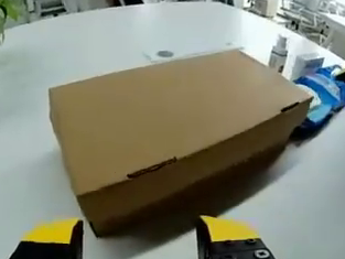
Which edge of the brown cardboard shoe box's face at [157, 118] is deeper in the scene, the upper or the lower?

Upper

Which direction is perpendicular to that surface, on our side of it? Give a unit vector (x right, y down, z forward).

[0.06, -0.75, -0.66]

